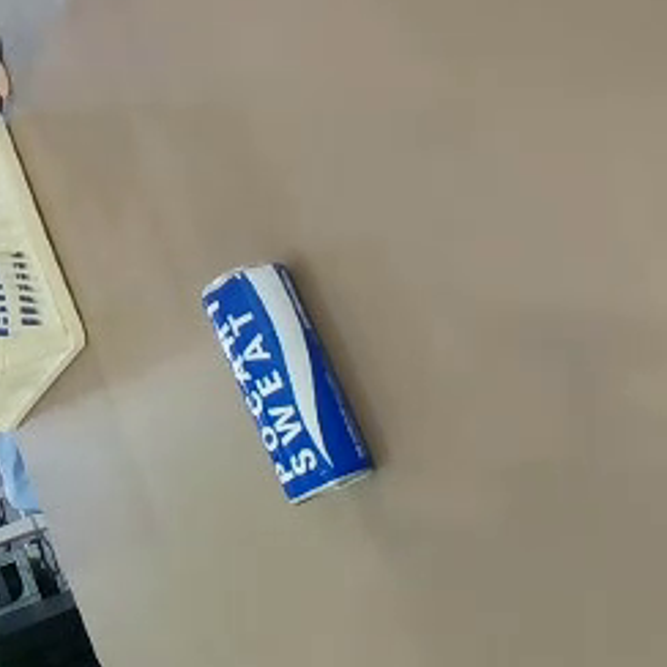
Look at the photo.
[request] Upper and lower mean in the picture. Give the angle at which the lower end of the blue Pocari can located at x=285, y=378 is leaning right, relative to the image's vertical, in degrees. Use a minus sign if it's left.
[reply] 25
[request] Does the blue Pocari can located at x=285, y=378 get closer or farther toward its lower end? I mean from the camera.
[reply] closer
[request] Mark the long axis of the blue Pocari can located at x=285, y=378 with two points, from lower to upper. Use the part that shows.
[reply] x=334, y=487 and x=234, y=270
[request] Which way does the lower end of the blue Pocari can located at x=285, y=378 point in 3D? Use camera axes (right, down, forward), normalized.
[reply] (0.41, 0.89, -0.20)
